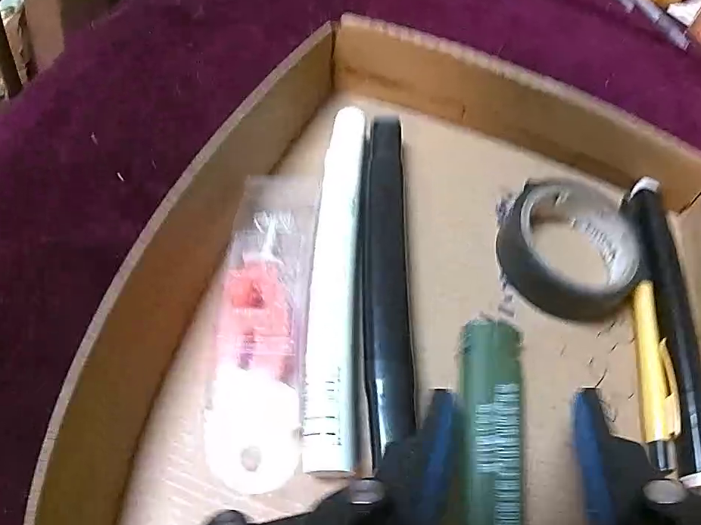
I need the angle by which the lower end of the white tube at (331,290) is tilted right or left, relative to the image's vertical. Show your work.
Ends: lower (331,474); upper (350,106)
Result: 3° left
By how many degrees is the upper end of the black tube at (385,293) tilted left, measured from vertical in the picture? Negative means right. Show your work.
Ends: upper (385,117); lower (398,468)
Result: 2
